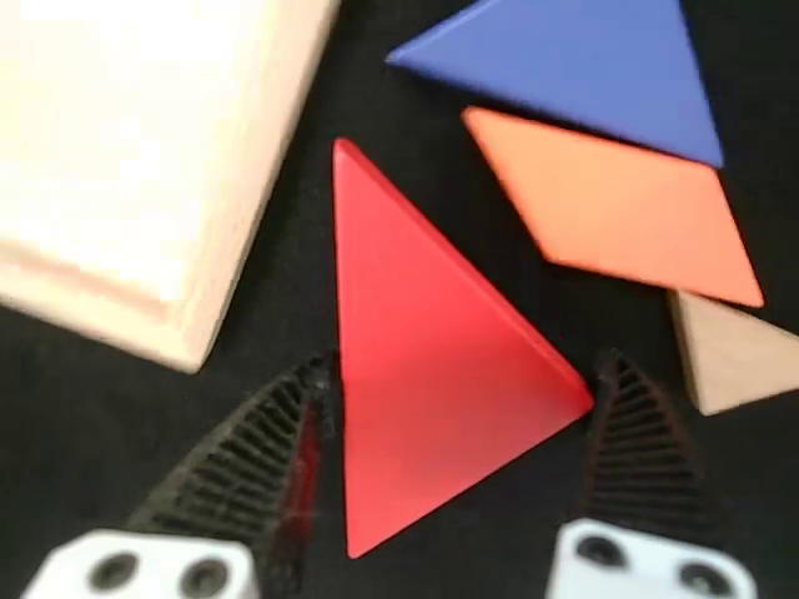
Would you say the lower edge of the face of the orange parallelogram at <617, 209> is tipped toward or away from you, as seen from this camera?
away
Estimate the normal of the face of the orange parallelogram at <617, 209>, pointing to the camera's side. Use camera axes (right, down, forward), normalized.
(0.02, 0.44, -0.90)
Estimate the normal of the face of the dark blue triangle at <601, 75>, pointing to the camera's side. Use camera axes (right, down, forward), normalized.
(0.00, 0.47, -0.88)
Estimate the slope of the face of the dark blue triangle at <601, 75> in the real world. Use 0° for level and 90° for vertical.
2°
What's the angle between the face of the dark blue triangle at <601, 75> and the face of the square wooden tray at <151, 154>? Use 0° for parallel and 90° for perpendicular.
2°
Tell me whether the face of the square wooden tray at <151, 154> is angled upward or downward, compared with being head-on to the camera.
down
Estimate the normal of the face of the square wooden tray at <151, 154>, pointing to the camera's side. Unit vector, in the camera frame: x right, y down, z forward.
(0.00, 0.44, -0.90)
